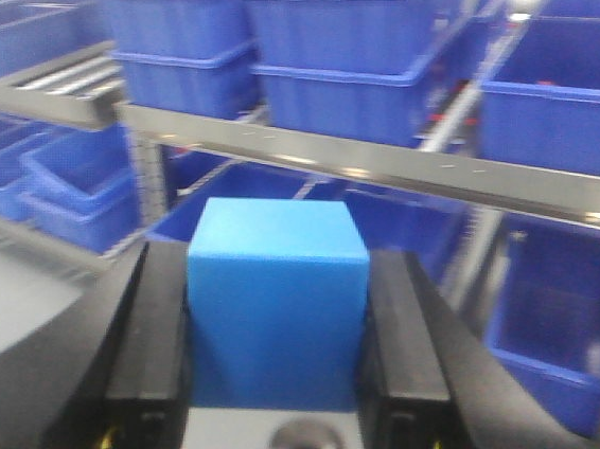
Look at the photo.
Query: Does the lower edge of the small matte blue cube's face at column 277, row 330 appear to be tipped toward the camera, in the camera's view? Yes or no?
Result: No
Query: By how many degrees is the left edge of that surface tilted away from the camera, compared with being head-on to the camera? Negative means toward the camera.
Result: -2
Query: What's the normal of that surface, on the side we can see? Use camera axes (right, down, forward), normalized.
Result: x=0.07, y=0.51, z=-0.86
